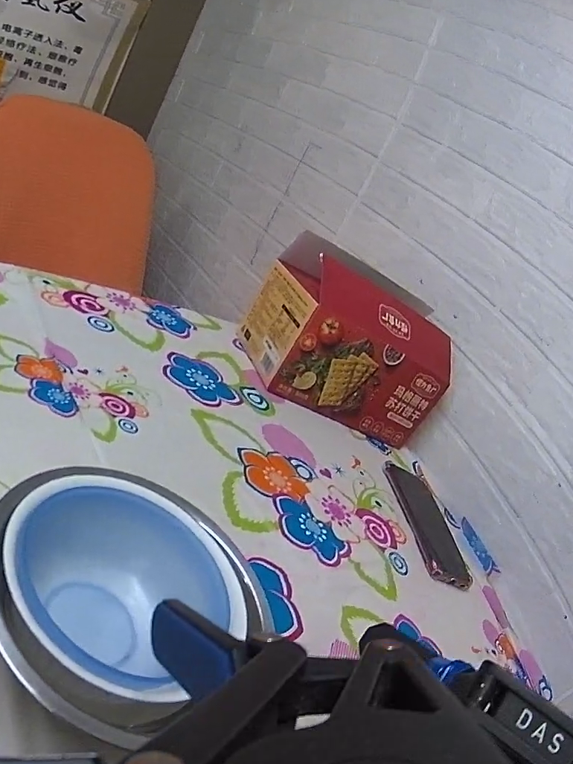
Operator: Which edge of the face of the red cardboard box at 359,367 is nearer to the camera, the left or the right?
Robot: left
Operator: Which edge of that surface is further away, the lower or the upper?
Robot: lower
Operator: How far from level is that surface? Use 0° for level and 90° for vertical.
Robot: 89 deg
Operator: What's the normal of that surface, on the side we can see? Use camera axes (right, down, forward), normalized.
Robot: (0.32, 0.54, -0.78)
